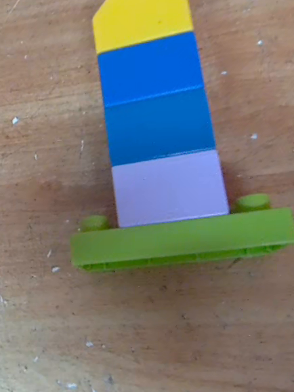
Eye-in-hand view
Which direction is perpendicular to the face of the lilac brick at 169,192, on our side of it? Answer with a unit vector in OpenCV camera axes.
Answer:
x=-0.02, y=-0.23, z=-0.97
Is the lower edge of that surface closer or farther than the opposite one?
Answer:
closer
